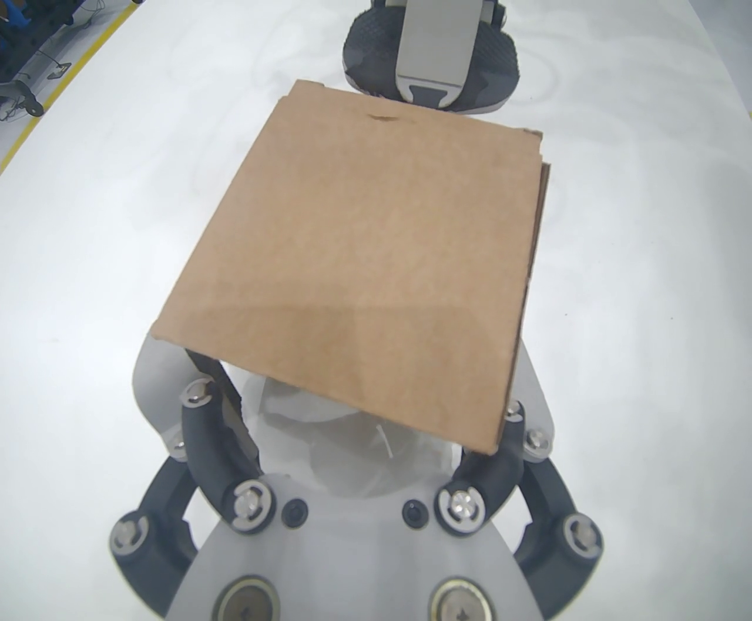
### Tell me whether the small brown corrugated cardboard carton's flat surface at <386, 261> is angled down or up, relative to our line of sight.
Up.

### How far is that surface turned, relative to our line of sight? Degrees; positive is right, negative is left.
2

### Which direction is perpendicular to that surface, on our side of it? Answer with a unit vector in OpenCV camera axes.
[0.00, -0.29, -0.96]

